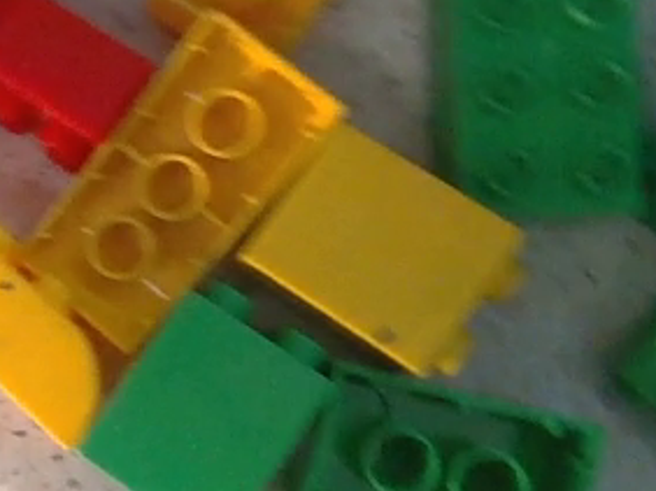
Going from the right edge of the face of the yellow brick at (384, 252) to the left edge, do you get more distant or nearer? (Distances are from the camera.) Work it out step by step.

Normal (right, down, forward): (0.19, -0.10, -0.98)
Result: Nearer

